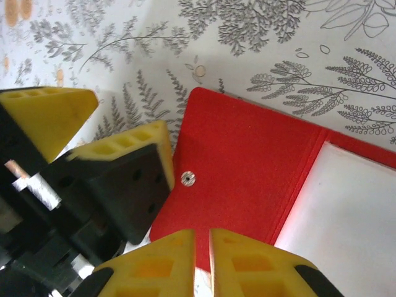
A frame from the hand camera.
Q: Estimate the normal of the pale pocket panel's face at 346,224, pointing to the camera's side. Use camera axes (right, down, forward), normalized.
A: [-0.56, 0.11, -0.82]
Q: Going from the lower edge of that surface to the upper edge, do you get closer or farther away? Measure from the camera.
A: Closer
